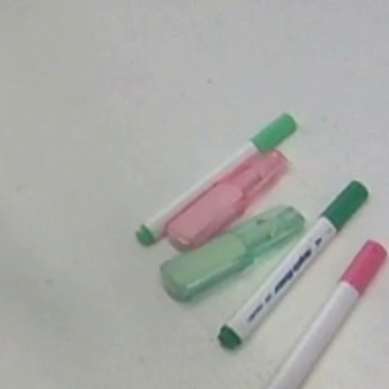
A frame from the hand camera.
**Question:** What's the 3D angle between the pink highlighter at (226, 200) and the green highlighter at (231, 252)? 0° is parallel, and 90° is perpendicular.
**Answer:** 13°

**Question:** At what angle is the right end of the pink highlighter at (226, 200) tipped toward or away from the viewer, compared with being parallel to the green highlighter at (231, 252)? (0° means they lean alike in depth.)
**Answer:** 9° away from the viewer

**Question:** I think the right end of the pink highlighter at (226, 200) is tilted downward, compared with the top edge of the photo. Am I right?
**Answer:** nope

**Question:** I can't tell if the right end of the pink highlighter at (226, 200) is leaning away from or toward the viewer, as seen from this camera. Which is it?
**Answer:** away from the viewer

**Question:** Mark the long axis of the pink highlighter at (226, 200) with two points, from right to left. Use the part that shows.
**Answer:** (282, 154) and (172, 243)

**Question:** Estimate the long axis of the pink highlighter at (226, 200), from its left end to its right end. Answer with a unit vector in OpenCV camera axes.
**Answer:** (0.70, -0.61, 0.37)

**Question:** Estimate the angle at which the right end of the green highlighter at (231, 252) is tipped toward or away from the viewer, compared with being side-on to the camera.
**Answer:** 13° away from the viewer

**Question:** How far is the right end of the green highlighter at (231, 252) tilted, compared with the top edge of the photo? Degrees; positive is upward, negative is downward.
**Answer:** 29

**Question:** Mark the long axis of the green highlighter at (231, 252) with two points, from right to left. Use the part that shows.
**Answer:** (300, 213) and (165, 288)

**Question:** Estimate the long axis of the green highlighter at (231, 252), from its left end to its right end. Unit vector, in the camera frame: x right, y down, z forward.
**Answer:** (0.83, -0.50, 0.22)

